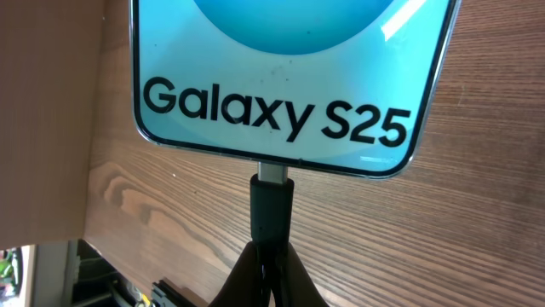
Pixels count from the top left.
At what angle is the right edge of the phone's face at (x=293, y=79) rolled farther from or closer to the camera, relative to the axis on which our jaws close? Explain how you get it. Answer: Normal (right, down, forward): (-0.16, 0.29, -0.95)
Line between the fingertips: (1.00, 0.01, 0.00)
Result: 9 deg closer to the camera
